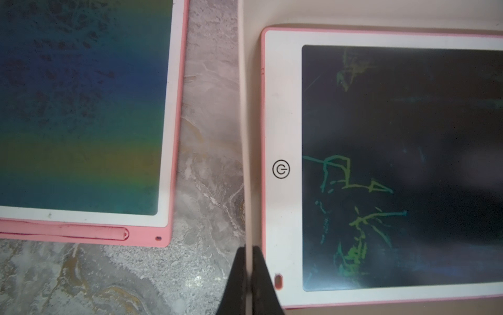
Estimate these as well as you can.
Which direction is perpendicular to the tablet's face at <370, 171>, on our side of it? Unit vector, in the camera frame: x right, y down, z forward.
(0.05, 0.00, -1.00)
